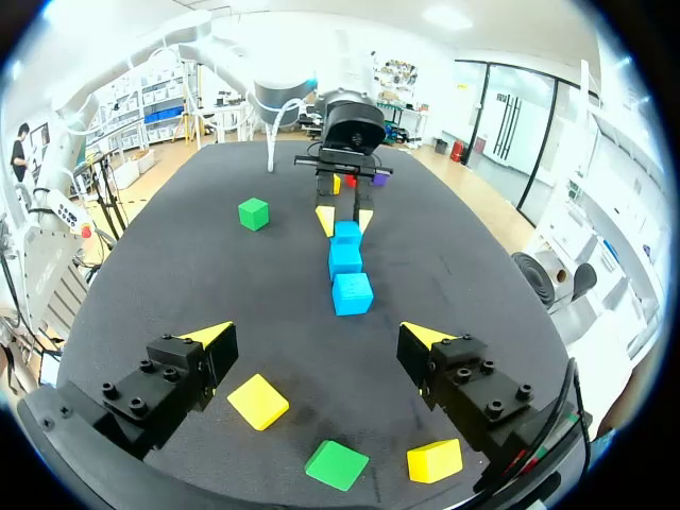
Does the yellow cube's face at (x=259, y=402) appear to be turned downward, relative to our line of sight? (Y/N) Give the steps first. Normal (right, down, forward): [0.16, -0.74, -0.66]
Result: N
